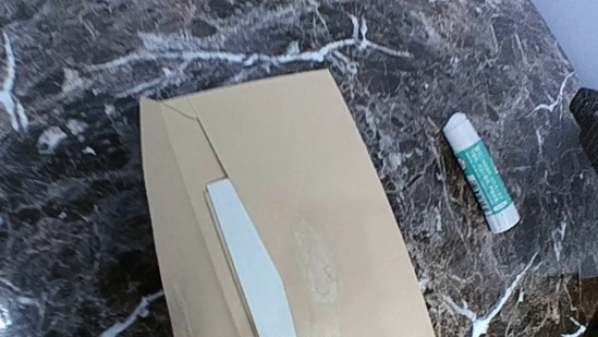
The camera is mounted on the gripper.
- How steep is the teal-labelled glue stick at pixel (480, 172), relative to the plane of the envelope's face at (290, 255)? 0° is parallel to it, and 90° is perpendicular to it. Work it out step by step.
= Ends: upper (450, 116); lower (507, 230)
Axis, lower to upper (right, down, forward): x=-0.48, y=-0.87, z=0.12
Other normal: x=0.37, y=-0.31, z=-0.87
Result: 0 degrees.
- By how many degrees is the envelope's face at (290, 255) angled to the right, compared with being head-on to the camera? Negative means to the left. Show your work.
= Normal (right, down, forward): x=0.37, y=-0.31, z=-0.87
Result: 21
